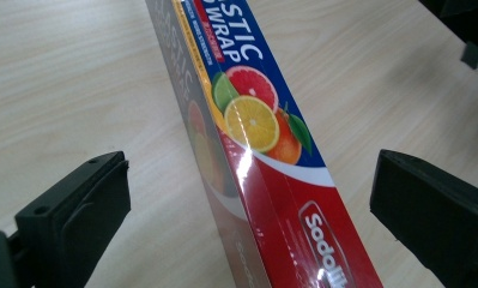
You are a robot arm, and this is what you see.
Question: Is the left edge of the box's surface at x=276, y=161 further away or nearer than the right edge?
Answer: Nearer.

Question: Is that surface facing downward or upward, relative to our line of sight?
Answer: Up.

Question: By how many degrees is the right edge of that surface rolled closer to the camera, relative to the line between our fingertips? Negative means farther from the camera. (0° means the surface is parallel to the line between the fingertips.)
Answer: -16

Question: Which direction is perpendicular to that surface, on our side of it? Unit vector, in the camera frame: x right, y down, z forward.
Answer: x=0.32, y=-0.36, z=-0.88

